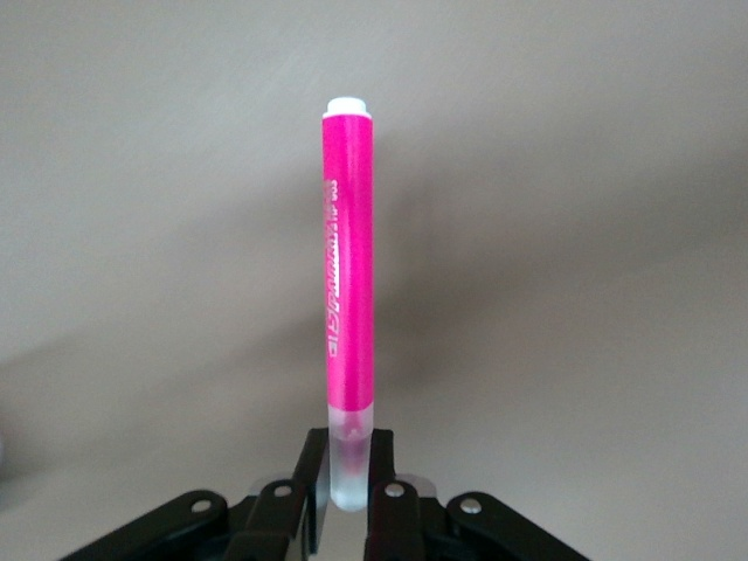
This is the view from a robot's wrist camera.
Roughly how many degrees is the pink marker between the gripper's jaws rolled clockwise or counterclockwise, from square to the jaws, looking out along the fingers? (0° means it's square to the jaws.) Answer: 2 deg clockwise
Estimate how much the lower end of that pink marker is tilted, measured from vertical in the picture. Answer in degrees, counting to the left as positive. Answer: 0
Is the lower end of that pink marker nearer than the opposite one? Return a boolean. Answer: False
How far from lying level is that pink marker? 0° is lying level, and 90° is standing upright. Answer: 9 deg
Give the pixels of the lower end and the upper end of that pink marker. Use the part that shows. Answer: (351, 510) and (349, 97)
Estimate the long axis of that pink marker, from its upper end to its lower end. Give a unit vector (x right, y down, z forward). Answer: x=-0.01, y=0.99, z=0.17
